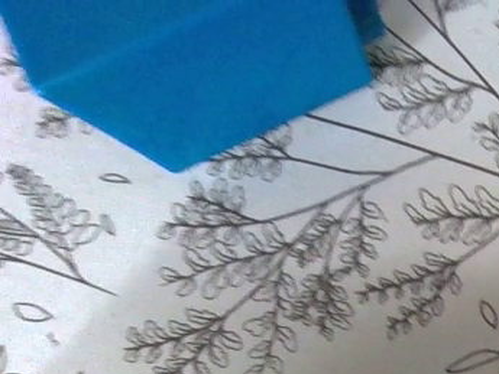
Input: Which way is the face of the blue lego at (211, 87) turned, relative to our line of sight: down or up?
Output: Down.
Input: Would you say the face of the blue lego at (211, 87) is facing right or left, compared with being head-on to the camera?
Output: Right.
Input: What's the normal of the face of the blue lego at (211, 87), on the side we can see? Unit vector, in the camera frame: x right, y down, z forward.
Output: [0.33, 0.86, -0.38]
